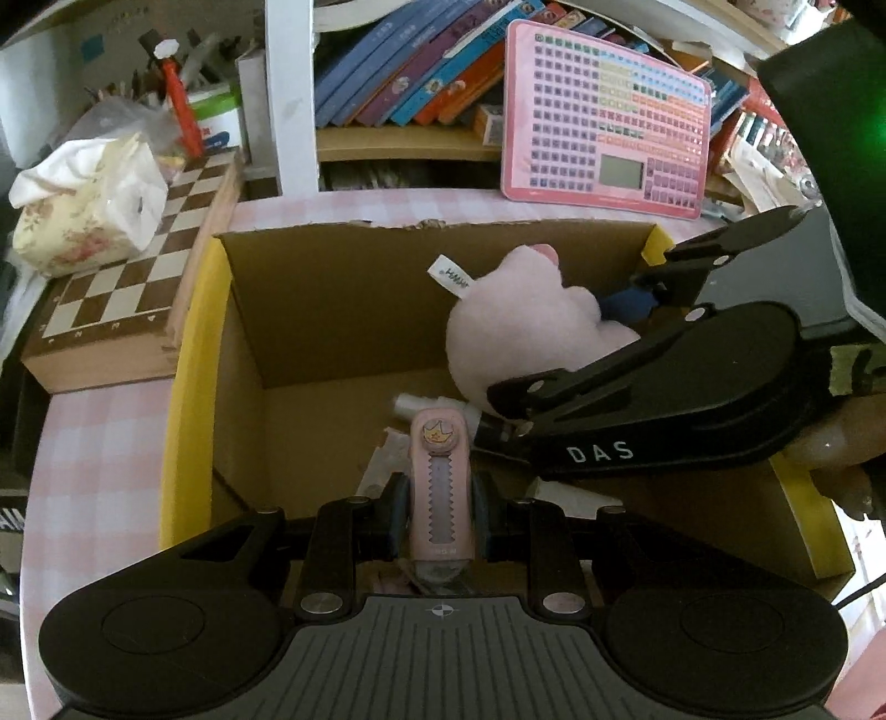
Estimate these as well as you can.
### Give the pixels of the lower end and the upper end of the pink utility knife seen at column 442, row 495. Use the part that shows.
column 442, row 583 and column 442, row 406

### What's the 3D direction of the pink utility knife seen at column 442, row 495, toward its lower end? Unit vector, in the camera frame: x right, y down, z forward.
(0.00, 0.85, -0.52)

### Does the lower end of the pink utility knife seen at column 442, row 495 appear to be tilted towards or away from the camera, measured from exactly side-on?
towards

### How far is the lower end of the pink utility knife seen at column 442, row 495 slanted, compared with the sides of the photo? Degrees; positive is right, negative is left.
0

